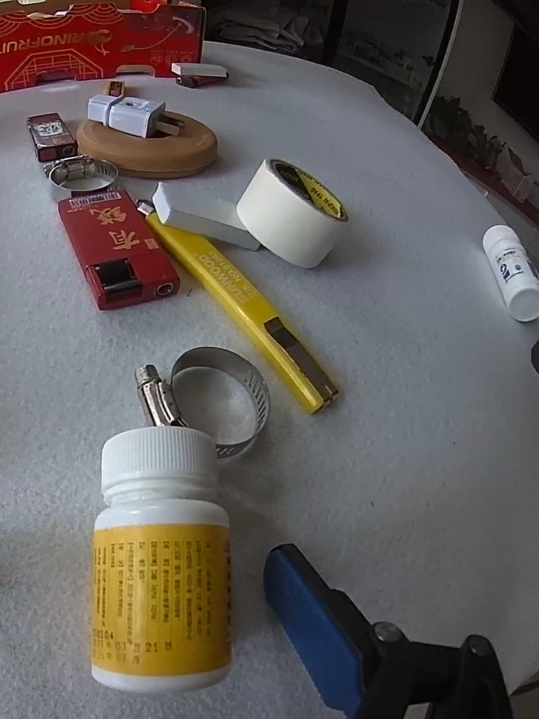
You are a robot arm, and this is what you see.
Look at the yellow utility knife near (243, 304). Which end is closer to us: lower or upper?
the lower end
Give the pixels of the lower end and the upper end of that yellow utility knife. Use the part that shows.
(326, 405) and (150, 211)
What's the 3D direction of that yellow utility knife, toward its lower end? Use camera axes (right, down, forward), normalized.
(0.62, 0.75, -0.22)
